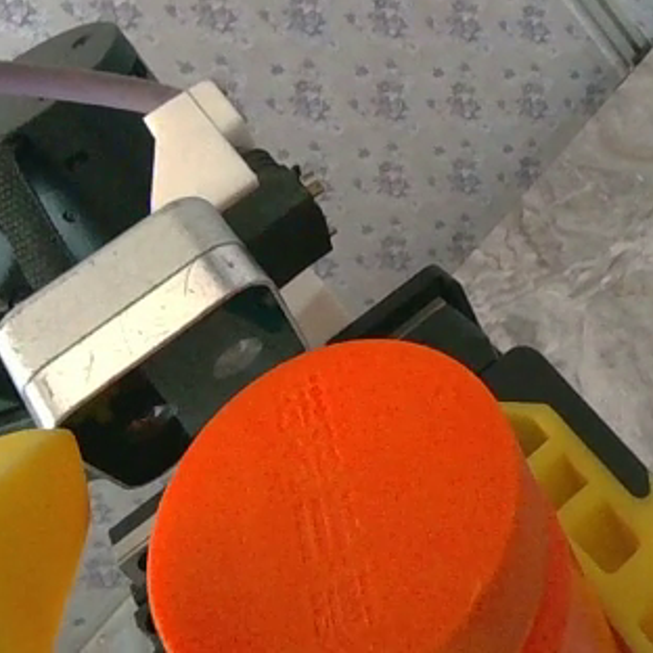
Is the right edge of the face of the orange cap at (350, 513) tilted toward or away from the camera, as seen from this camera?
toward
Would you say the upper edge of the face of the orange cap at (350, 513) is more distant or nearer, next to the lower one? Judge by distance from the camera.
more distant
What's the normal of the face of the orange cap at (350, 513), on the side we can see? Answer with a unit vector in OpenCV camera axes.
x=-0.33, y=-0.57, z=-0.75
